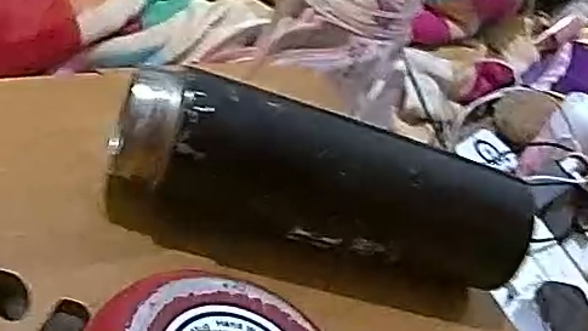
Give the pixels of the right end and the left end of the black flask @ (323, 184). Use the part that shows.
(529, 248) and (115, 121)
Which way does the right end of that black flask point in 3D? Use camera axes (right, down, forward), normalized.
[0.91, 0.28, 0.31]
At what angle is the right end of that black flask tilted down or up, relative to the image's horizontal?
17 deg down
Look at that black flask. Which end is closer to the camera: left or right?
Left
